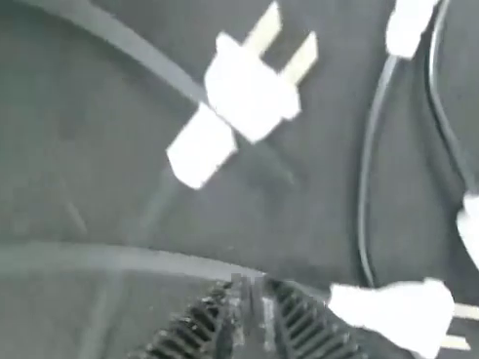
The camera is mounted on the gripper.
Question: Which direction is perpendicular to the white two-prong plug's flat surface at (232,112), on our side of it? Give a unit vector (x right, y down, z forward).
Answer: x=0.02, y=0.18, z=-0.98

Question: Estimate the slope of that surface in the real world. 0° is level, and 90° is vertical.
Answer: 2 degrees.

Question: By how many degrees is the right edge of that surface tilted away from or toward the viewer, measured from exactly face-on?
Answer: 0 degrees.

